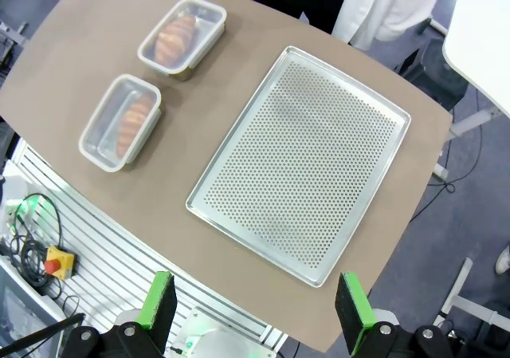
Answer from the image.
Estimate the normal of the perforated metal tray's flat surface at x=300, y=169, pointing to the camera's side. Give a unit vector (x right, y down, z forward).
x=-0.06, y=-0.13, z=-0.99
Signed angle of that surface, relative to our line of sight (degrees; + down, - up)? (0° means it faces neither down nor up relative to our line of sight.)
-9
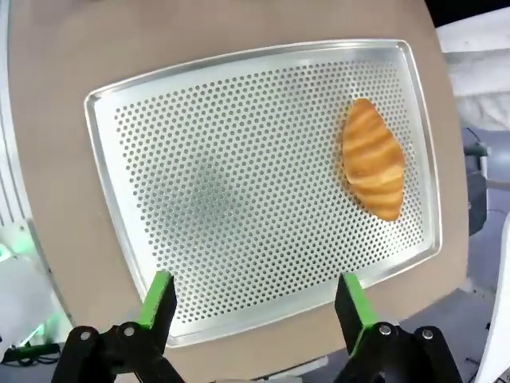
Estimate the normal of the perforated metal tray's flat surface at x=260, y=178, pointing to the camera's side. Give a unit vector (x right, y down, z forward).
x=0.17, y=0.11, z=-0.98
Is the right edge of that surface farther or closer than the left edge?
farther
